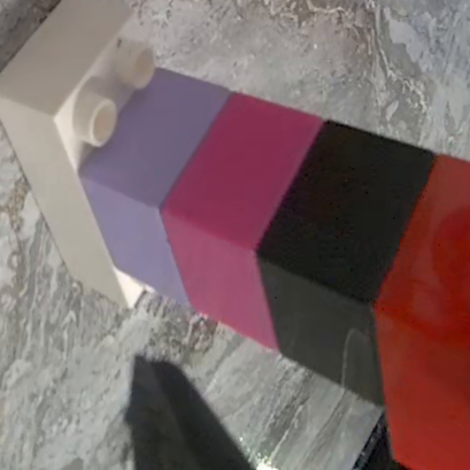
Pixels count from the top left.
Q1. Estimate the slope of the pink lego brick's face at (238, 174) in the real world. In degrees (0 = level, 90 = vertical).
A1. 86 deg

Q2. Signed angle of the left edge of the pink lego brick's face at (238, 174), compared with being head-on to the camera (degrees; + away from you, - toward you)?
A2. 7

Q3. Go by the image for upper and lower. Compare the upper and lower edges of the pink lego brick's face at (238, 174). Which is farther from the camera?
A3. upper

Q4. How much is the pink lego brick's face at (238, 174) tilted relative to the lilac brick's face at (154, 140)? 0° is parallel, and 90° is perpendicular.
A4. 1 deg

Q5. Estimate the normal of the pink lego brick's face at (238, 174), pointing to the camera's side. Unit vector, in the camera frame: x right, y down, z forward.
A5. [-0.09, -0.52, -0.85]

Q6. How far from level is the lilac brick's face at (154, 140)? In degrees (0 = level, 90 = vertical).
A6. 87 deg

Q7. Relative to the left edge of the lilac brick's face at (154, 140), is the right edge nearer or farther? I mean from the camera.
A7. nearer

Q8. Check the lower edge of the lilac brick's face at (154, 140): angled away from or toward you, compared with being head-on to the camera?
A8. toward

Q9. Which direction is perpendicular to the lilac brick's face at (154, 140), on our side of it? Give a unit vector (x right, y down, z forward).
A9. [-0.11, -0.52, -0.85]

